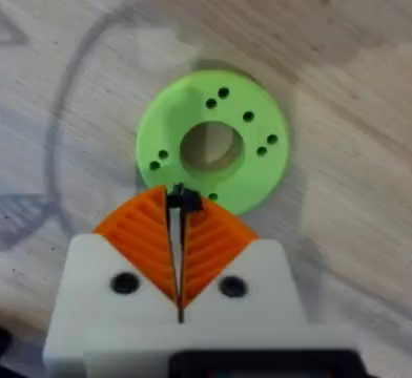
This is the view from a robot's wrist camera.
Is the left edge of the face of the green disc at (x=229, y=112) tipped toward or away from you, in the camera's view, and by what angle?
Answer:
Toward by 5°
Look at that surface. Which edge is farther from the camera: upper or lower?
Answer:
Lower
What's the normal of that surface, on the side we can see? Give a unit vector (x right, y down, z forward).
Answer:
(0.02, 0.42, -0.91)
